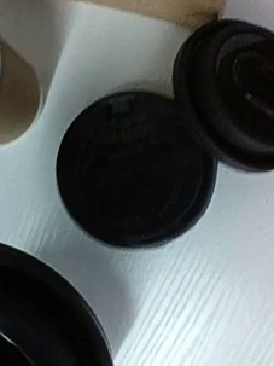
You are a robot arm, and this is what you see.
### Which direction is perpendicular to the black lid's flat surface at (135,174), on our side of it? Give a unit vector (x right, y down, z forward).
(-0.14, -0.01, -0.99)

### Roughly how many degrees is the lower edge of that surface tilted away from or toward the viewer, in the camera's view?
2 degrees toward

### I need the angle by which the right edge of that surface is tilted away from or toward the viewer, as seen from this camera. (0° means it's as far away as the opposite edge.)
8 degrees toward

